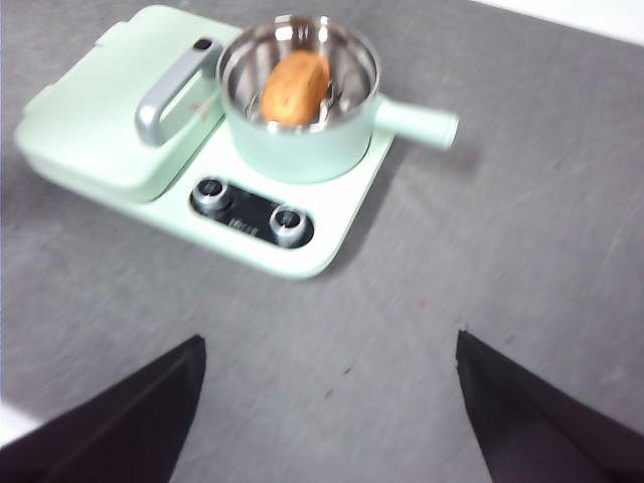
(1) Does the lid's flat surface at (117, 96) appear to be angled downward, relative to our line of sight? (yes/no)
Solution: no
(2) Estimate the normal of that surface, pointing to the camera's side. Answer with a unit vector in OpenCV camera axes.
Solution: x=0.01, y=-0.46, z=-0.89
